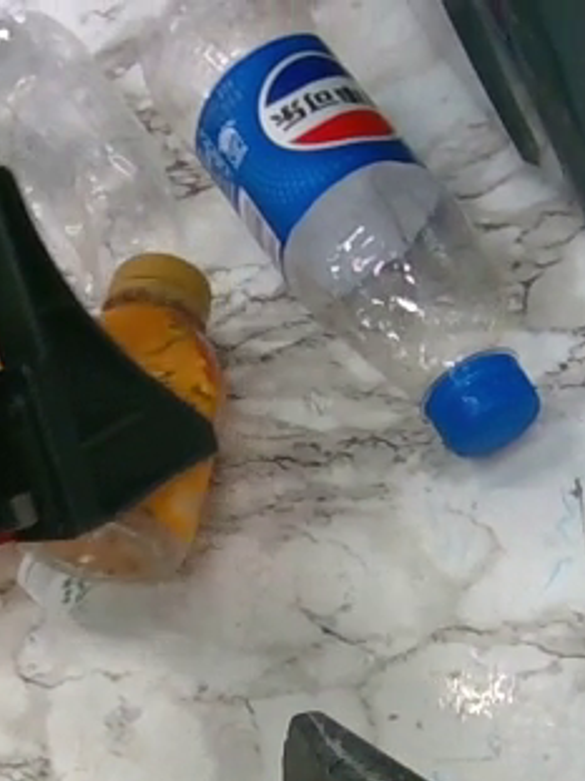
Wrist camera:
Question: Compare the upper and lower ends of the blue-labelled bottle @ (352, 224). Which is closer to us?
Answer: lower

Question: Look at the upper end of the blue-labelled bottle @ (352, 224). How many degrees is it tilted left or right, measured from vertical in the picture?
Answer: 39 deg left

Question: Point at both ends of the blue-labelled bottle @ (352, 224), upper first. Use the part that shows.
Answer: (173, 2) and (520, 436)

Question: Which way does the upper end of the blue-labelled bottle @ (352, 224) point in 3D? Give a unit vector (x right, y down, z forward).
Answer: [-0.52, -0.73, 0.44]

